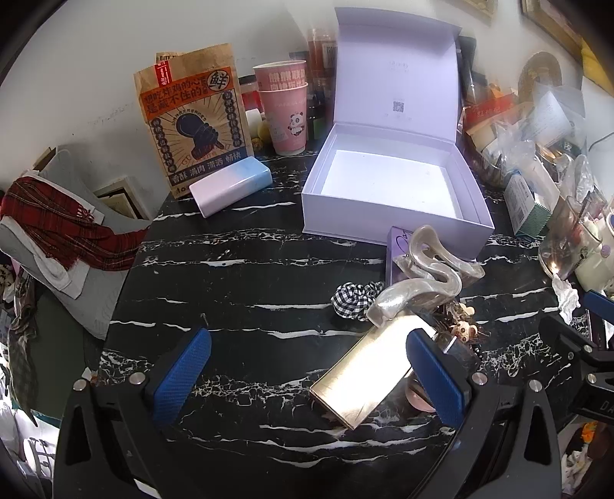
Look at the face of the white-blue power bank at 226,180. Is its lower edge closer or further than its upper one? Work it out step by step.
Normal (right, down, forward): (-0.06, -0.60, -0.80)
Result: Closer
